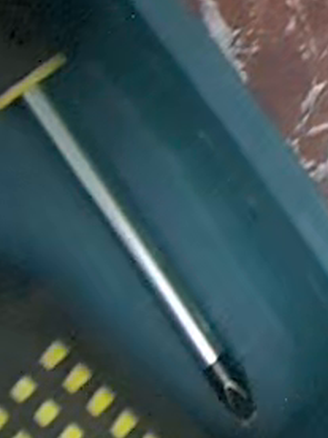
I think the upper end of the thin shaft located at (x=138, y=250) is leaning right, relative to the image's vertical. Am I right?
no
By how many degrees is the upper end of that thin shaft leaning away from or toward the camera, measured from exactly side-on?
6 degrees toward
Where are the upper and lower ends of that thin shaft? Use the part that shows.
(x=29, y=88) and (x=250, y=415)
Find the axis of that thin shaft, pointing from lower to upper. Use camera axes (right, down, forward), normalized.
[-0.61, -0.79, -0.09]
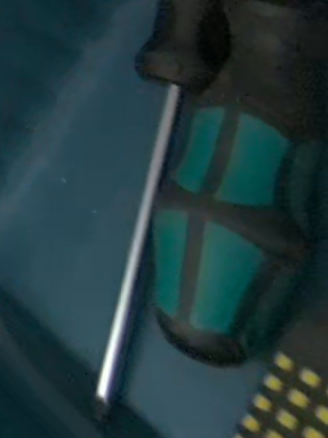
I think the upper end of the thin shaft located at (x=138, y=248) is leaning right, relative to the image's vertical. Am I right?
yes
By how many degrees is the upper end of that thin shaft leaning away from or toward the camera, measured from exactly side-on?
1 degree away
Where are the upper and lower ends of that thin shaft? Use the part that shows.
(x=175, y=85) and (x=99, y=419)
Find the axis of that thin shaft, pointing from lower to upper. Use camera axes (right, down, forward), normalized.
[0.28, -0.96, 0.04]
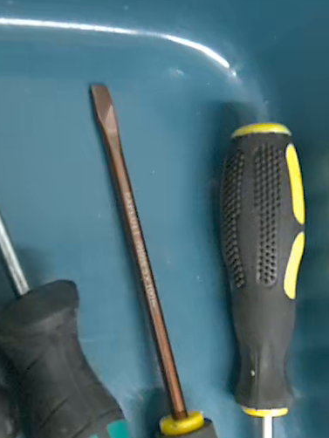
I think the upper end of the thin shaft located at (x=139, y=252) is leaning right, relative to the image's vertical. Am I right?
no
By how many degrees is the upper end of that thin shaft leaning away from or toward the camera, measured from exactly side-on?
4 degrees away
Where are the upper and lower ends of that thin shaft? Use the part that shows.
(x=97, y=83) and (x=181, y=417)
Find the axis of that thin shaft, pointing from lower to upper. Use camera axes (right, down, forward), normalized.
[-0.26, -0.96, 0.11]
